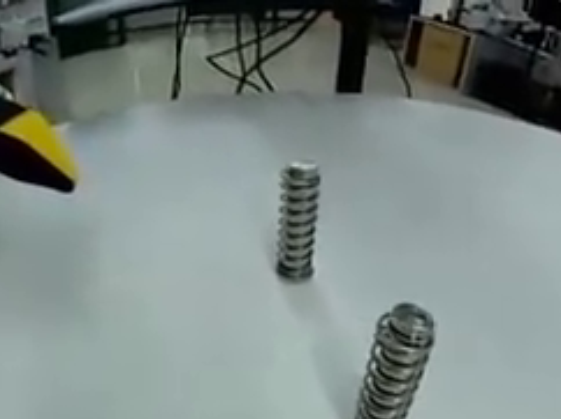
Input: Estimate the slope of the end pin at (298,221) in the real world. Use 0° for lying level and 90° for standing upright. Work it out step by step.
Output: Ends: upper (302,162); lower (293,281)
Axis, lower to upper (right, down, forward): [0.04, -0.88, -0.48]
Up: [0.04, -0.89, -0.46]
Result: 88 degrees.
